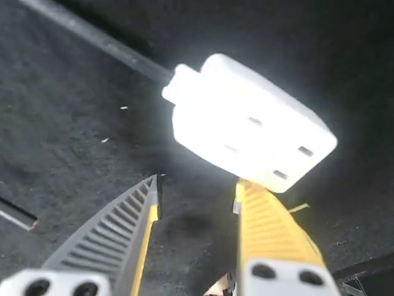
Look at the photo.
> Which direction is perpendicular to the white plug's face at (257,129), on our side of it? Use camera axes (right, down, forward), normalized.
[-0.10, 0.62, -0.78]
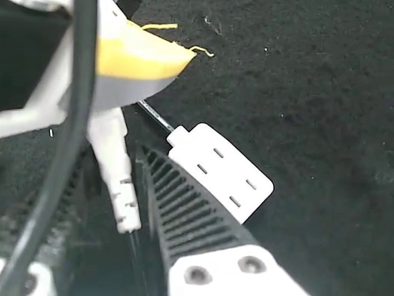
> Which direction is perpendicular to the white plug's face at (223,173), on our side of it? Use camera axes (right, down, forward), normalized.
[0.11, -0.27, -0.96]
